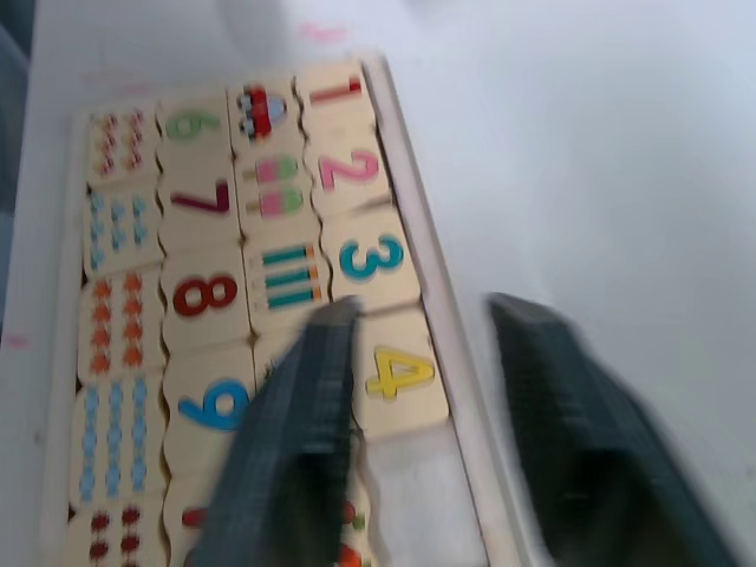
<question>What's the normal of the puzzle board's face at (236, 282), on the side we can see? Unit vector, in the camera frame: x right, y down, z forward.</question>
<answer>[-0.05, -0.38, -0.92]</answer>
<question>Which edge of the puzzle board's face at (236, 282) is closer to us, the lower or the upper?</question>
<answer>Lower.</answer>
